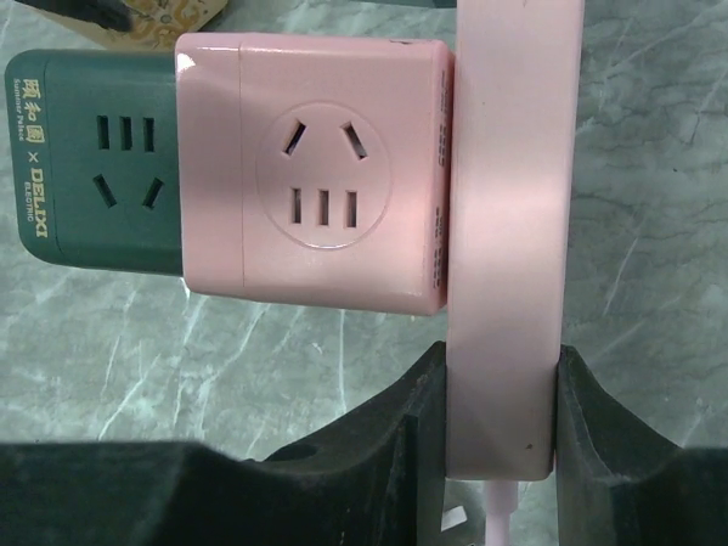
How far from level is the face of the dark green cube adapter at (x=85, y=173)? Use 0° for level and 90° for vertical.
10 degrees.

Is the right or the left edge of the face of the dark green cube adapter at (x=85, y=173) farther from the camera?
Left.

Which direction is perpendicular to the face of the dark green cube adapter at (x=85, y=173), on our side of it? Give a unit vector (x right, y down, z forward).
(-0.39, 0.09, -0.92)

